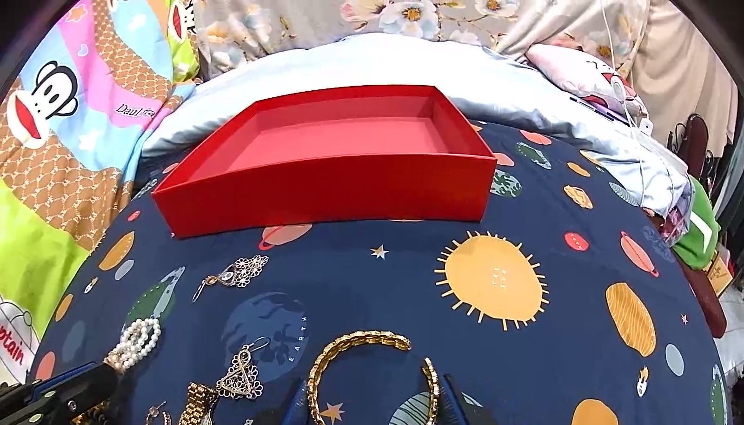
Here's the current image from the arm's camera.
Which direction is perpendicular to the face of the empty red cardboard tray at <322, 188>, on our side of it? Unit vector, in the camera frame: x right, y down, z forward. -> x=-0.02, y=0.61, z=-0.79
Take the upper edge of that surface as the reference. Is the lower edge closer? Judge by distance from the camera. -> no
